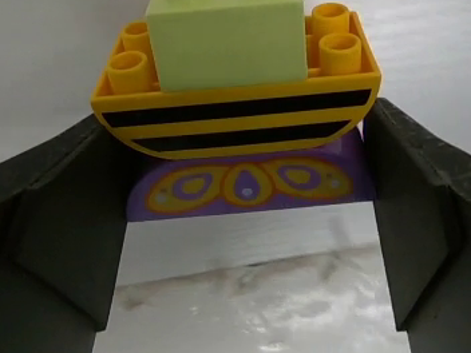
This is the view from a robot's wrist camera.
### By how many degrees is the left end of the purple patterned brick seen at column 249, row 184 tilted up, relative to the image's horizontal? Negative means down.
-5

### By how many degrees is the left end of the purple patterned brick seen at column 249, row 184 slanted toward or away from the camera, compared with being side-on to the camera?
away from the camera by 8°

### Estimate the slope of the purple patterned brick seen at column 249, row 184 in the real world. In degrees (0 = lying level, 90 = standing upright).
12°

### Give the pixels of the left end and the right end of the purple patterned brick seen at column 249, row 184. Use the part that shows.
column 126, row 195 and column 370, row 173

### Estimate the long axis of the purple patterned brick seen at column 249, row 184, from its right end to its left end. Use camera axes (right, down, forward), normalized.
(-0.98, 0.08, 0.16)

